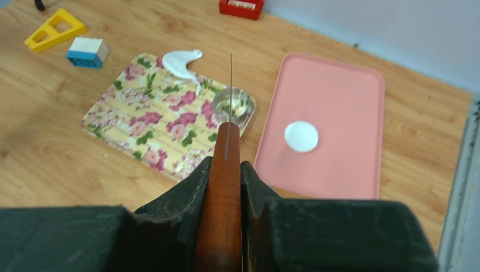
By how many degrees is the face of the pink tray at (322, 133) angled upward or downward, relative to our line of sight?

up by 26 degrees

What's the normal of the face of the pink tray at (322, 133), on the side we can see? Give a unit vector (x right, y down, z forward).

[0.00, -0.41, -0.91]

